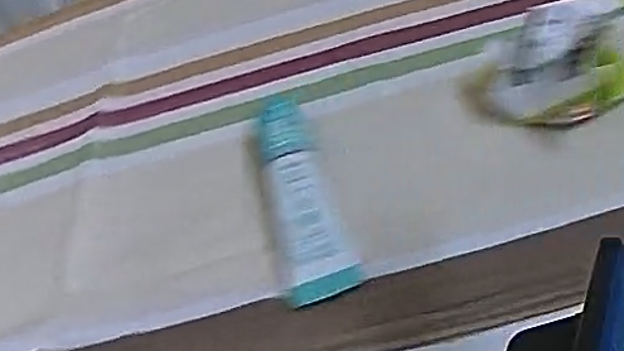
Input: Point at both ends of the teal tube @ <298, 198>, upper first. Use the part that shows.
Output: <273, 96> and <328, 300>
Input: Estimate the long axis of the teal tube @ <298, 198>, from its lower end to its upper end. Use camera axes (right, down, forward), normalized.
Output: (-0.21, -0.73, 0.65)
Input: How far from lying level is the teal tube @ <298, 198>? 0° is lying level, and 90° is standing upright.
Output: 8°
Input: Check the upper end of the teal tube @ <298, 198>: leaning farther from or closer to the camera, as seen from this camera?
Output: Farther
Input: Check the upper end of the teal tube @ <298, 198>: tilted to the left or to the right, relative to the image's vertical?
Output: Left
